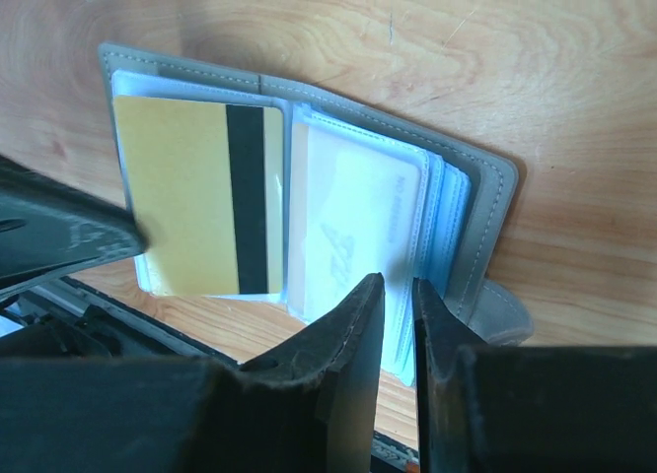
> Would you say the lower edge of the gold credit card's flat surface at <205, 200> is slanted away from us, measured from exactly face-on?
Yes
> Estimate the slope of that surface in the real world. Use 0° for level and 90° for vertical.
40°
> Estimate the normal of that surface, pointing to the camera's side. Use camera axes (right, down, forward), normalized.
(-0.02, 0.43, -0.90)
